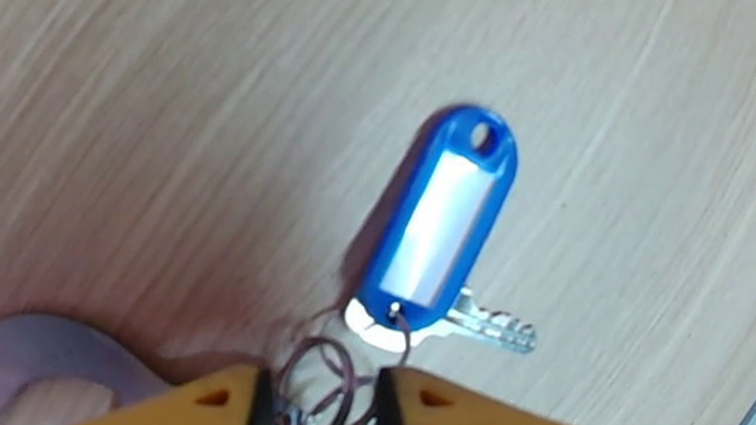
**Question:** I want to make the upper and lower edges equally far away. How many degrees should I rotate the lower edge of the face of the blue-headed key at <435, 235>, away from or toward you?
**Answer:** turn it toward me by 18°

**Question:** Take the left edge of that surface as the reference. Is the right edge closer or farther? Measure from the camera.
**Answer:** farther

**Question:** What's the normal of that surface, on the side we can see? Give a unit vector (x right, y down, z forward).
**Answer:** [0.31, 0.25, -0.92]

